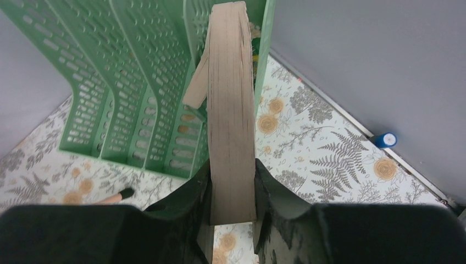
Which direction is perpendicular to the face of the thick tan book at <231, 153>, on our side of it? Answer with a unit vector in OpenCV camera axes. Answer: x=0.01, y=-0.19, z=-0.98
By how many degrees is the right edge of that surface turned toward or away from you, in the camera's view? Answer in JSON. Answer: {"direction": "none", "degrees": 0}
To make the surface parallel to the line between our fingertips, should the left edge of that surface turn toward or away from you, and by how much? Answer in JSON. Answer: {"turn": "away", "degrees": 2}
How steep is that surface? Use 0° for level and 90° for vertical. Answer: 5 degrees
